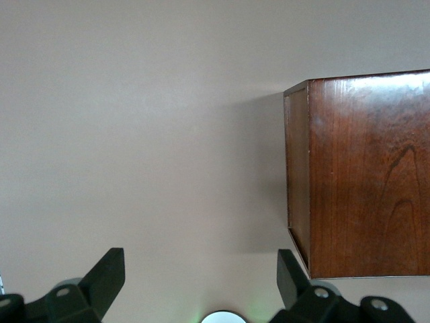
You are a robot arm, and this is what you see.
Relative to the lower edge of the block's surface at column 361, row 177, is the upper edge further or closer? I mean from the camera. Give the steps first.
Normal (right, down, forward): x=-0.08, y=0.16, z=-0.98
Result: Closer

